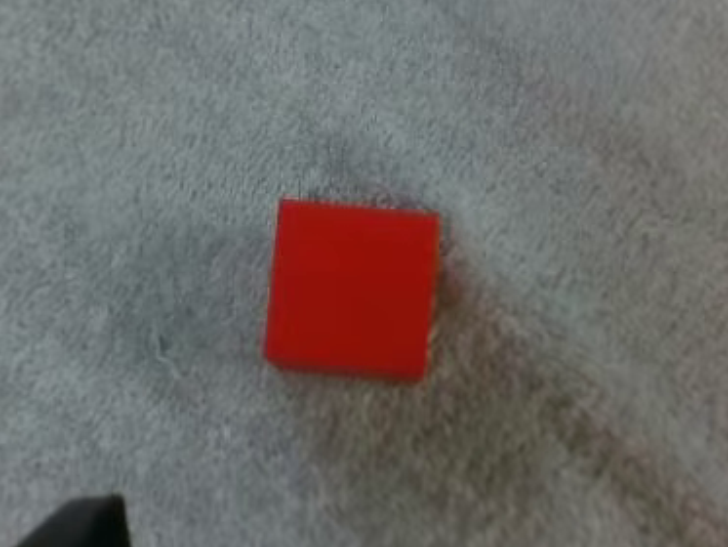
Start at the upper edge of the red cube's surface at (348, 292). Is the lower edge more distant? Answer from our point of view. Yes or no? no
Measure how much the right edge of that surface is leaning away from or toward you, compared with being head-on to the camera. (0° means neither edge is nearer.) away from me by 4°
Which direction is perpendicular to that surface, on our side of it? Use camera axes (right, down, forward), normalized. (0.09, -0.17, -0.98)
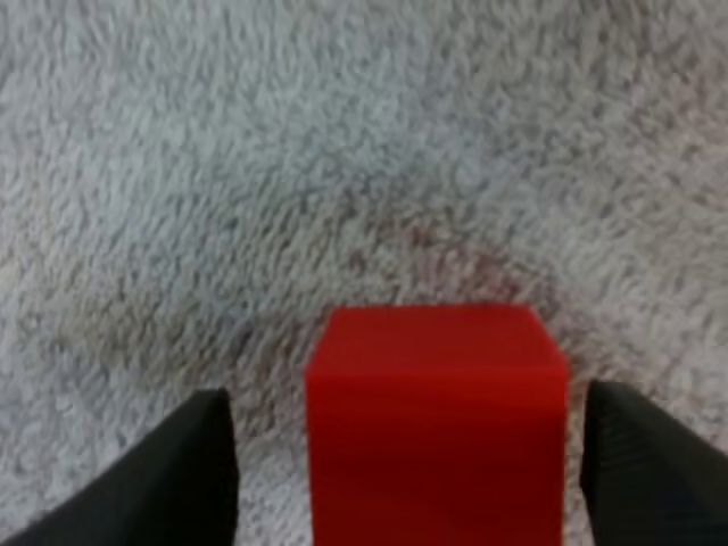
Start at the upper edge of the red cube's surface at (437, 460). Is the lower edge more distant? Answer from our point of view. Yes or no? yes
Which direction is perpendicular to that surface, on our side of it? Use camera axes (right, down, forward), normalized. (-0.06, 0.23, -0.97)
